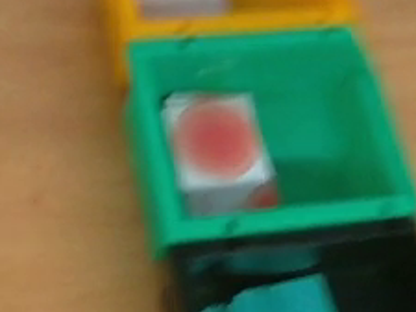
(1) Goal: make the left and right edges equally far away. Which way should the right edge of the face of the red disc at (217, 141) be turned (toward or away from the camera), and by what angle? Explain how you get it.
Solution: Normal (right, down, forward): [0.30, -0.42, -0.86]
Result: turn it toward the camera by 20°
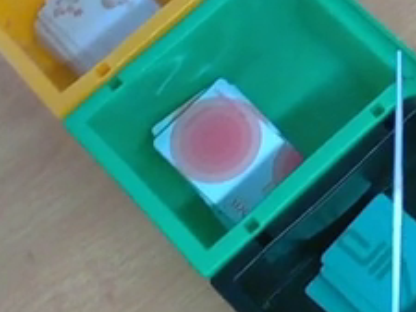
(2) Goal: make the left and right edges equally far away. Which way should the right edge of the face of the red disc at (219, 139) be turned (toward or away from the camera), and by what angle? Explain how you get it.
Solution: Normal (right, down, forward): [-0.22, -0.35, -0.91]
Result: turn it away from the camera by 13°
